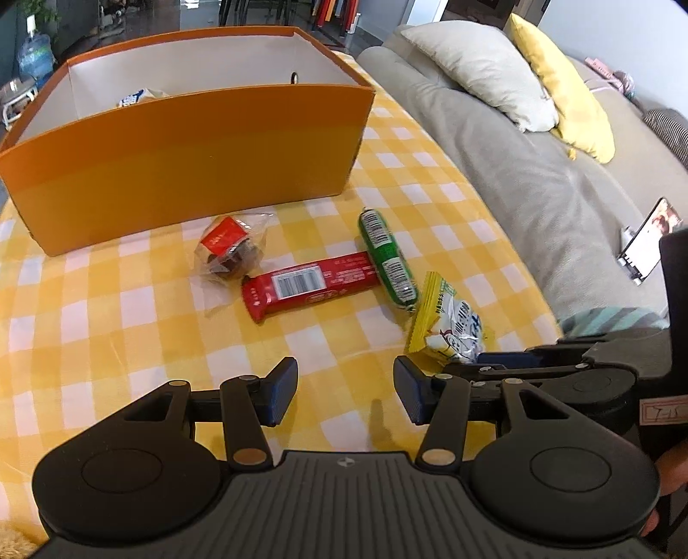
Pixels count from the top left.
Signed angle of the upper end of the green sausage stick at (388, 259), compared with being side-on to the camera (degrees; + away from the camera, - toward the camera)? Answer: 23
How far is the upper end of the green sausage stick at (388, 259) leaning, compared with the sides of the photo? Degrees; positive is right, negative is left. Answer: -22
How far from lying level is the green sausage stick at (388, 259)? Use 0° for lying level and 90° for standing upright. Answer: 7 deg
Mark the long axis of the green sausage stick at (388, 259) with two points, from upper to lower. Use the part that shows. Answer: (366, 208) and (409, 311)
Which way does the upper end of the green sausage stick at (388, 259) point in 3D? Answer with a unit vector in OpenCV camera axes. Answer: x=-0.30, y=-0.88, z=0.37
